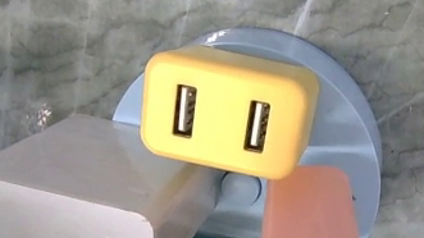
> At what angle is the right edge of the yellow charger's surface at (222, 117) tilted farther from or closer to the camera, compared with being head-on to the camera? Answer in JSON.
{"direction": "closer", "degrees": 14}
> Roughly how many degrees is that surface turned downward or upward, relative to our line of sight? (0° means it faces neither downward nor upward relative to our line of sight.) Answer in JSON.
{"direction": "down", "degrees": 10}
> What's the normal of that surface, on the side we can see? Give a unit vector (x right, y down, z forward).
x=-0.26, y=0.17, z=-0.95
